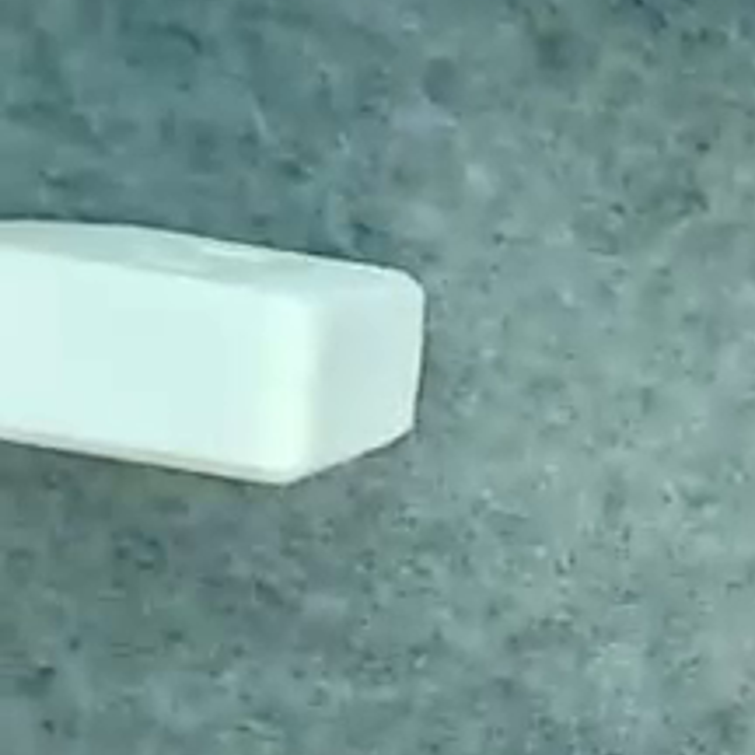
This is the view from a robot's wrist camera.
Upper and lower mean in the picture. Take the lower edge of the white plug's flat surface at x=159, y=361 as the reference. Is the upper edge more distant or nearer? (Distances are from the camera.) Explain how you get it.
Normal (right, down, forward): [-0.41, 0.14, -0.90]
Result: nearer

